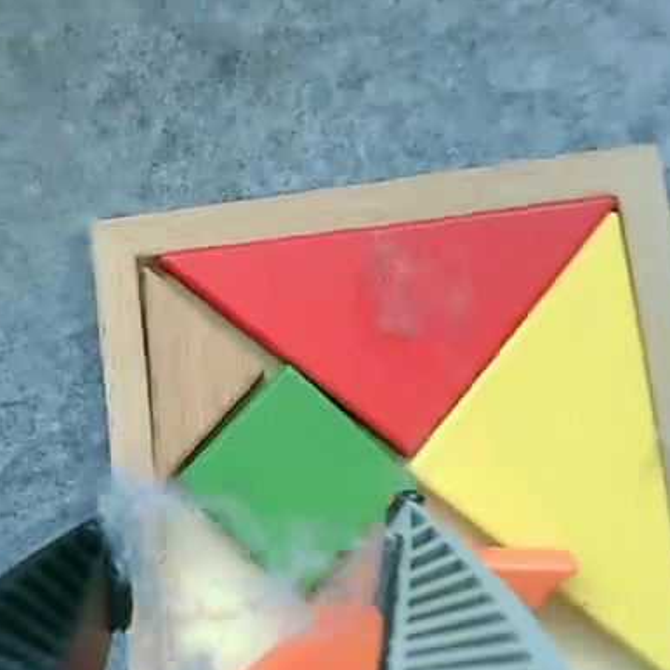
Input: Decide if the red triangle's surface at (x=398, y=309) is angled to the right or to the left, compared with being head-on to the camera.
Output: right
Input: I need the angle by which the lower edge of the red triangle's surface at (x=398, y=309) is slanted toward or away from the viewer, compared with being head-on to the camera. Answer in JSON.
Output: {"direction": "toward", "degrees": 14}
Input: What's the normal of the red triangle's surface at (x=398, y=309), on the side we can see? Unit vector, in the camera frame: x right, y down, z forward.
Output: [0.08, -0.20, -0.98]
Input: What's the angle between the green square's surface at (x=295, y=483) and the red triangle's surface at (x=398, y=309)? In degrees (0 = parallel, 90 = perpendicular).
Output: 1°
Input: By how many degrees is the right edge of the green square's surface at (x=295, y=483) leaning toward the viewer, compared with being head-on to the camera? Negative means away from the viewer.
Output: -2
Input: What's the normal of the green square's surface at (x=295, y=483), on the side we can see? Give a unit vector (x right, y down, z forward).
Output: [0.08, -0.19, -0.98]
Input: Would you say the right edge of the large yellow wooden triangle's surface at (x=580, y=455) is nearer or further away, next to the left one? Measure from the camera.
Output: further away
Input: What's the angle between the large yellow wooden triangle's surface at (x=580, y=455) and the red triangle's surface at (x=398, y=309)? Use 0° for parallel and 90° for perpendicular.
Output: 1°
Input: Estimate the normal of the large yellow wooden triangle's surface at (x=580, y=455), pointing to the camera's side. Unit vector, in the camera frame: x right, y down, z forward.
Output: [0.09, -0.20, -0.98]
